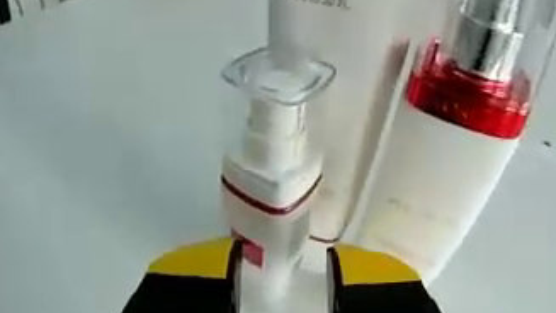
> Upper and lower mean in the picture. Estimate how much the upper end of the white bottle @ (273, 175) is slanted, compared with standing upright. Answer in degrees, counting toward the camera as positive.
-9
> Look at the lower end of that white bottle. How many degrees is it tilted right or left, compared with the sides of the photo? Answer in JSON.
{"direction": "left", "degrees": 2}
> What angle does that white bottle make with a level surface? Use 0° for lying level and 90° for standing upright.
81°
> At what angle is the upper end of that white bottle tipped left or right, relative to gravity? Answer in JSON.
{"direction": "left", "degrees": 2}
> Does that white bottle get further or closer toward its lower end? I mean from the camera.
further
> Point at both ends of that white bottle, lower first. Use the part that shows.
(268, 299) and (278, 50)
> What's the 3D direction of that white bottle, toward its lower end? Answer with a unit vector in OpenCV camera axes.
x=-0.04, y=0.84, z=0.53
